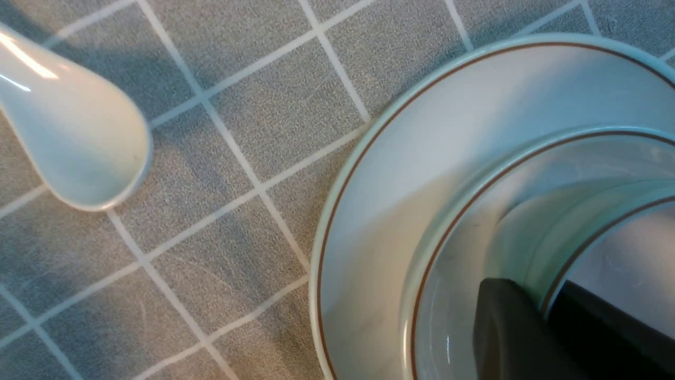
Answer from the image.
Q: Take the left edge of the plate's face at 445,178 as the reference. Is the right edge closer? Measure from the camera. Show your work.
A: Normal (right, down, forward): x=0.14, y=0.13, z=-0.98
Result: No.
